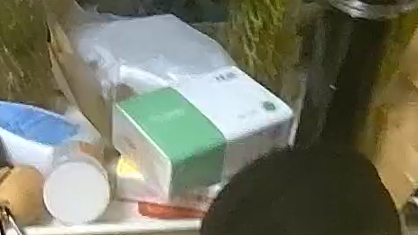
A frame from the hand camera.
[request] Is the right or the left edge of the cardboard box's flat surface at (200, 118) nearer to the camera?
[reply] Left
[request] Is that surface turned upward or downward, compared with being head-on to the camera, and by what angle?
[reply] 51° up
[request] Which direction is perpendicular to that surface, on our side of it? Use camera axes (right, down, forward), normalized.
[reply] (0.11, -0.78, -0.62)
